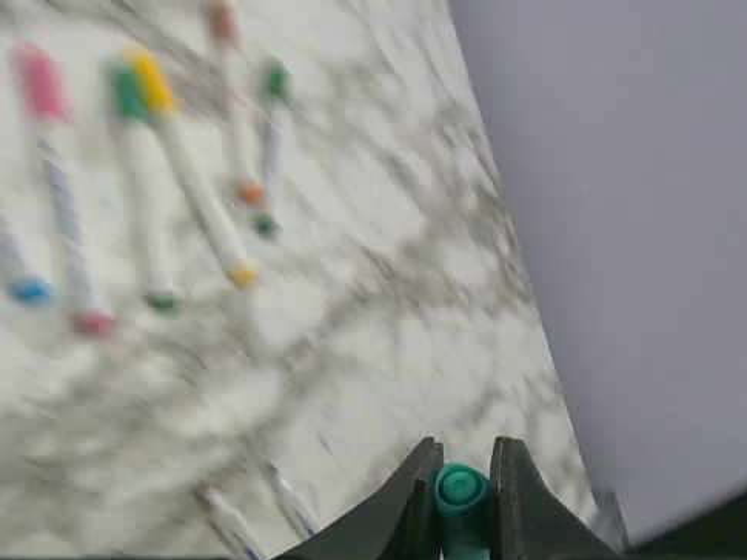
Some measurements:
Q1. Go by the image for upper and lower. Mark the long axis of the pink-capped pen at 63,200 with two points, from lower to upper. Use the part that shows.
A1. 89,334 and 31,45

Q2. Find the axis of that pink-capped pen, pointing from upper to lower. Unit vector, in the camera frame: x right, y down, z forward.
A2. [0.18, 0.96, -0.21]

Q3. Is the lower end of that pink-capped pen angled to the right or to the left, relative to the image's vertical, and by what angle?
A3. to the right by 11°

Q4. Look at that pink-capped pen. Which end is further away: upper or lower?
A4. the upper end

